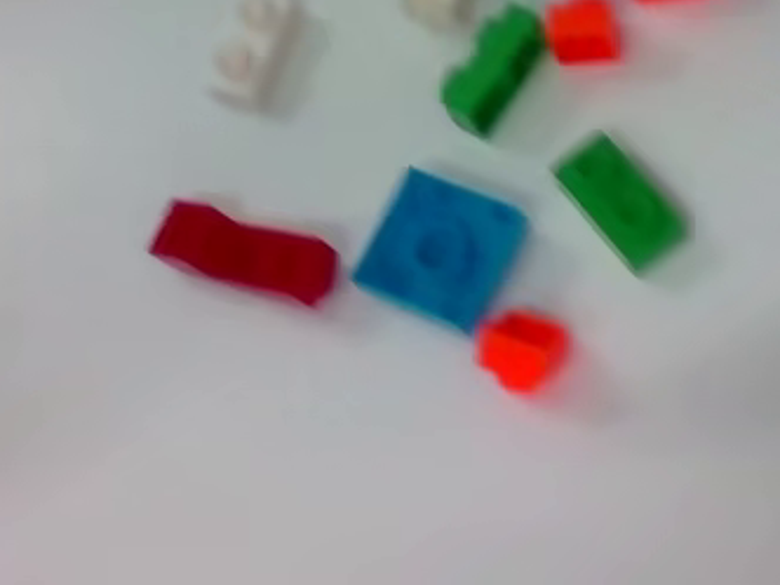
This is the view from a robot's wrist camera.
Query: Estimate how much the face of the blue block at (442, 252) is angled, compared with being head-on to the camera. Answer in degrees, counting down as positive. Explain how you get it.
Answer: Normal (right, down, forward): x=-0.31, y=-0.33, z=-0.89
Result: -22
